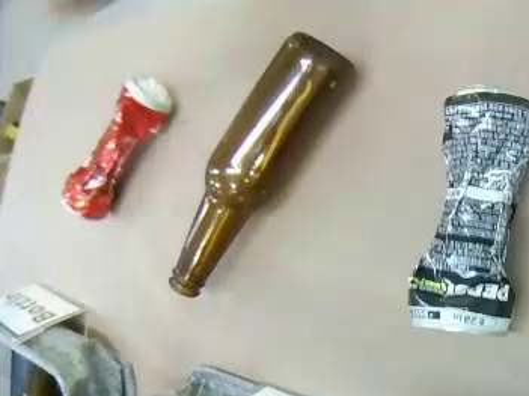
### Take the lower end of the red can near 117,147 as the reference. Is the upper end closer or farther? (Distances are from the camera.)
Closer

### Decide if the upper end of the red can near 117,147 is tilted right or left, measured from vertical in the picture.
Right

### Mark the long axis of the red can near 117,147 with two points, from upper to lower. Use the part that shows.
161,83 and 77,214

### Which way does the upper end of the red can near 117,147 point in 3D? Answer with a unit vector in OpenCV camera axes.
x=0.60, y=-0.77, z=-0.22

